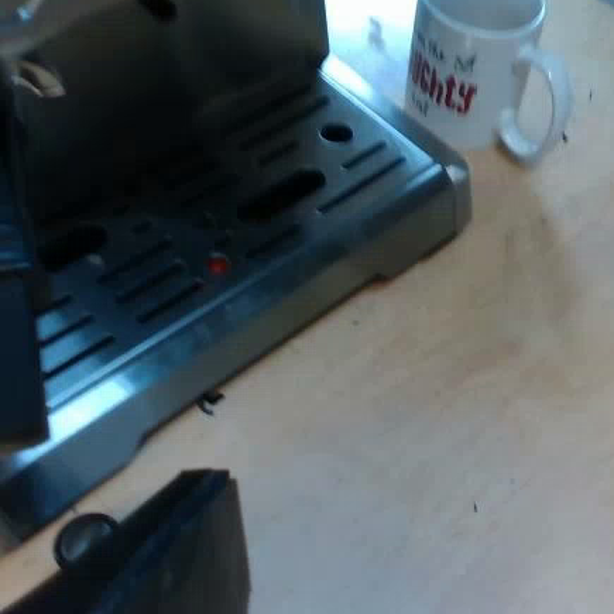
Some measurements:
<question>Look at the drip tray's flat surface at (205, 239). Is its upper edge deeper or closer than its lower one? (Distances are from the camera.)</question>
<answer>deeper</answer>
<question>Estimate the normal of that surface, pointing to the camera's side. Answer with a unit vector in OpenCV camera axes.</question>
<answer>[0.02, -0.59, -0.81]</answer>
